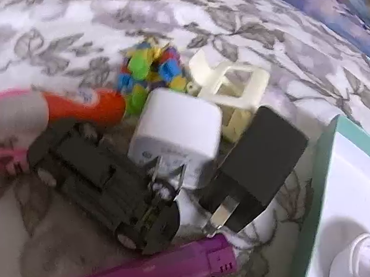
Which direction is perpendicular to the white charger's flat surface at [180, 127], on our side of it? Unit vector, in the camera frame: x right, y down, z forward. [0.23, -0.68, -0.70]
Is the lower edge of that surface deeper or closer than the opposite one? Closer.
